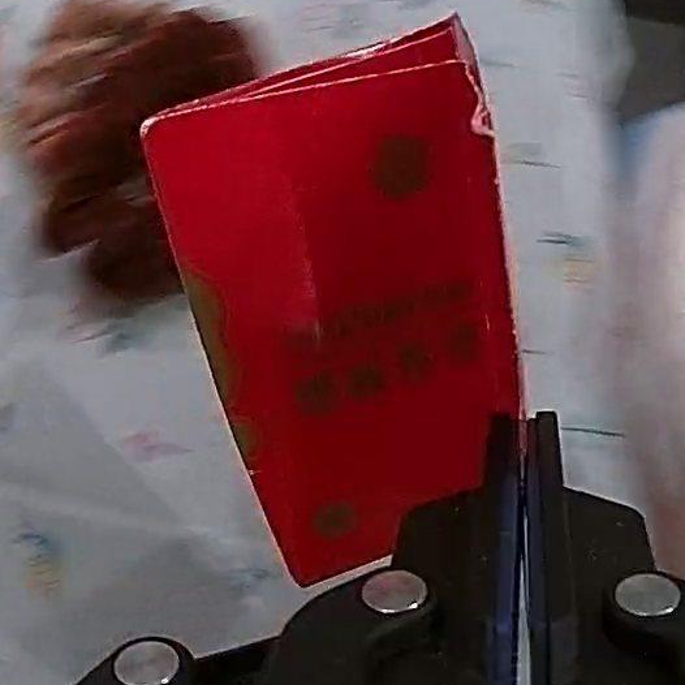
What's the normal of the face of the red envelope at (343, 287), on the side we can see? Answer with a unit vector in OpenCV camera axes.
x=0.02, y=0.45, z=-0.89

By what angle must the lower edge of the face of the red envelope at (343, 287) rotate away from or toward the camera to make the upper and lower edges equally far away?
Turn it toward the camera by 23°

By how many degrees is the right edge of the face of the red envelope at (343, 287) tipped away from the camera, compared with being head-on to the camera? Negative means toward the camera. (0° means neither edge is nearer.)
1

